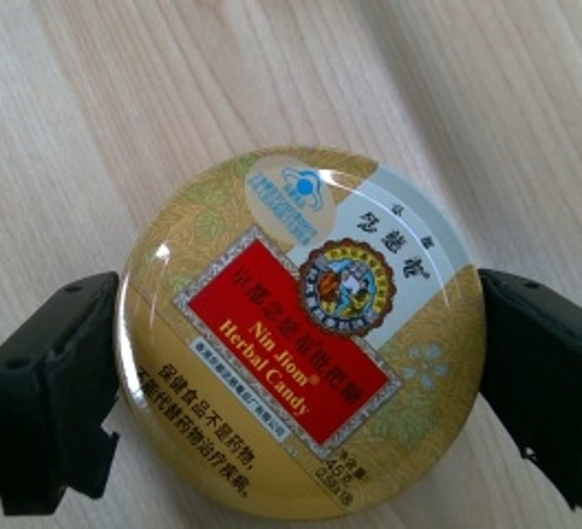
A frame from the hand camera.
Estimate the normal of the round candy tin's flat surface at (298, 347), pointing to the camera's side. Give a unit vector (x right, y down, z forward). [0.09, -0.02, -1.00]
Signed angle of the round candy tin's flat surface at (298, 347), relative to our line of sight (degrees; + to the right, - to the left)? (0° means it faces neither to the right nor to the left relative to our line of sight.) 6
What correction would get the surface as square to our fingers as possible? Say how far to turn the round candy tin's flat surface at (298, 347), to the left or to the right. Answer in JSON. {"turn": "left", "degrees": 1}
